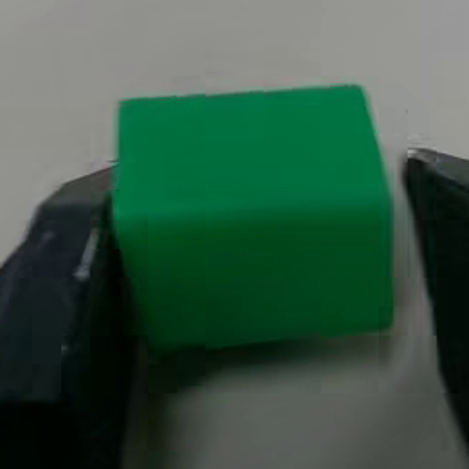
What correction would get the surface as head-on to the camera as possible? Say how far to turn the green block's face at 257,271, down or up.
turn it up by 41 degrees
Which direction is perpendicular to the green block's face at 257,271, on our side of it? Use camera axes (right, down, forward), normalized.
x=0.09, y=0.61, z=-0.79
